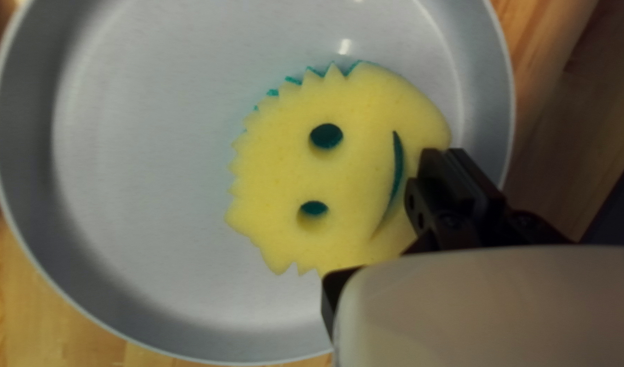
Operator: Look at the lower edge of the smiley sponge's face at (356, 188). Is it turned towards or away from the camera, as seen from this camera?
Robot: Away from the camera
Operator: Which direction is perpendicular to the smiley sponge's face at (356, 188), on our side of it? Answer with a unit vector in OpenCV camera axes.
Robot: x=0.05, y=0.26, z=-0.96
